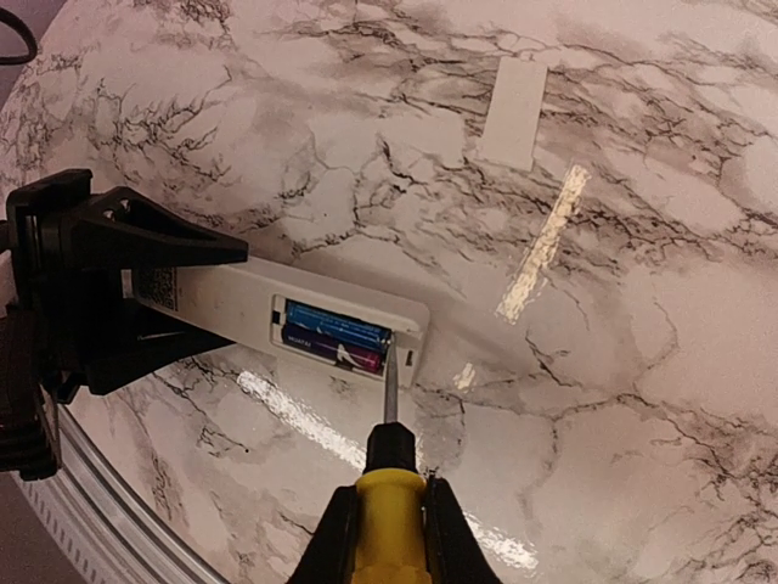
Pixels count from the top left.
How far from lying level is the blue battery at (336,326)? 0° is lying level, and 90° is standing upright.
4°
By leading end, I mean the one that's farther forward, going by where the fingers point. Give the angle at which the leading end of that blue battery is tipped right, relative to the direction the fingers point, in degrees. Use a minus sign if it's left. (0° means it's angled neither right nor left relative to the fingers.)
-72
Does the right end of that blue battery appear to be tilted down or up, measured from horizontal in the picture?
down
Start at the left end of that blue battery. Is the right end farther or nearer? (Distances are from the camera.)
nearer
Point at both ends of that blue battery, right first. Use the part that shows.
(388,343) and (284,309)
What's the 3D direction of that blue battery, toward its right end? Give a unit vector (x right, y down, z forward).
[0.94, 0.28, -0.19]
